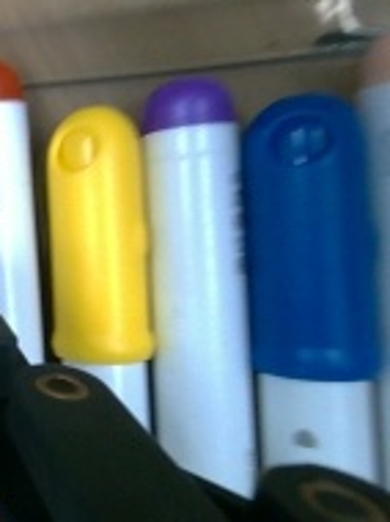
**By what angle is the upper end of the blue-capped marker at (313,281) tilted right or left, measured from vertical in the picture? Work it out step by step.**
Ends: upper (301,95); lower (326,475)
Result: 4° left.

